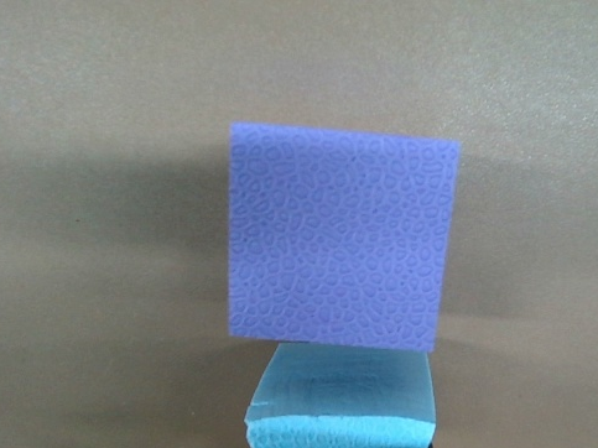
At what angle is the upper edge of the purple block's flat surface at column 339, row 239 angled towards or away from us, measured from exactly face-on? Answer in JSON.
{"direction": "towards", "degrees": 10}

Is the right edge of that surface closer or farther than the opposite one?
Closer.

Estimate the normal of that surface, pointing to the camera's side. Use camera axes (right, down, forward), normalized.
[-0.22, 0.15, -0.96]

